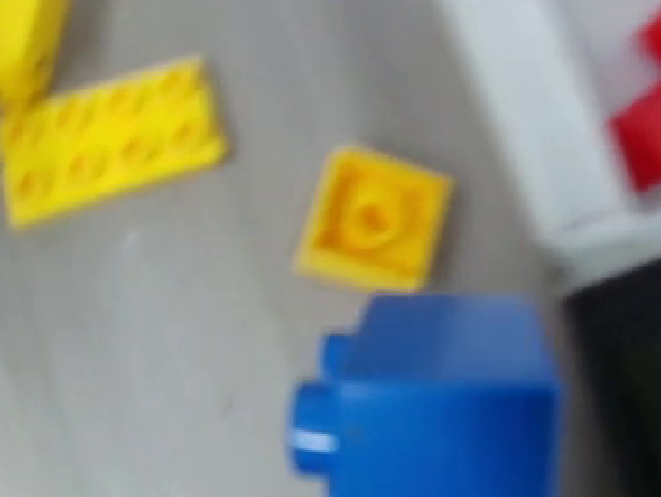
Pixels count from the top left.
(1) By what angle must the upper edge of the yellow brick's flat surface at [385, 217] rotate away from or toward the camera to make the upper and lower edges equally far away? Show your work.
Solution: Normal (right, down, forward): (0.03, -0.14, -0.99)
Result: Turn it toward the camera by 10°
